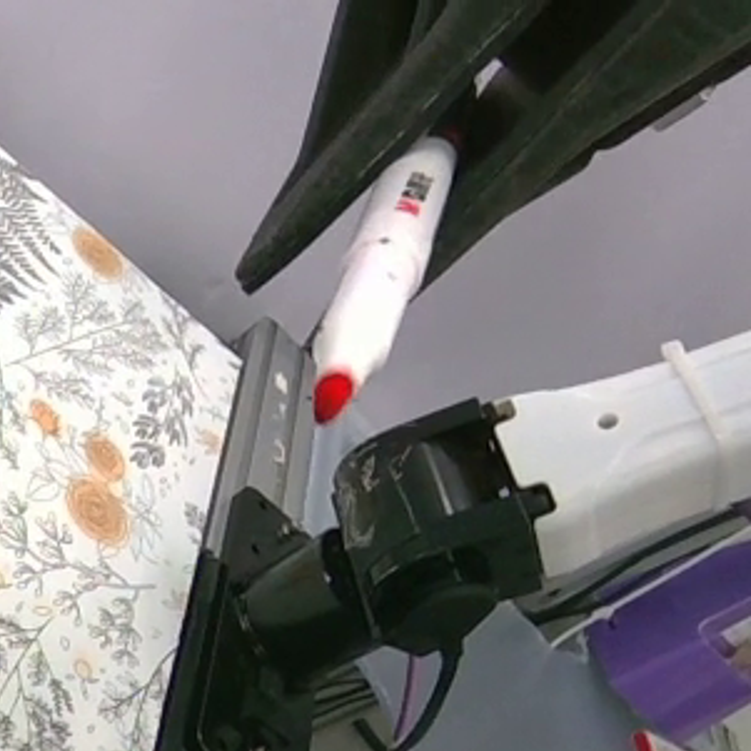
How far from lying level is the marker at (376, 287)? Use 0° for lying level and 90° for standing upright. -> 7 degrees.
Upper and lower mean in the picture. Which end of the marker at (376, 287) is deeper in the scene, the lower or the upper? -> The upper end.
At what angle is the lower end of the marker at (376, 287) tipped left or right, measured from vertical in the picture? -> 21 degrees left.
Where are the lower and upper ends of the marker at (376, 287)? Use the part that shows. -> (325, 424) and (434, 135)
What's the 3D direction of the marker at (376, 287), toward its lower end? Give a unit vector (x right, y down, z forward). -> (-0.14, 0.51, -0.85)
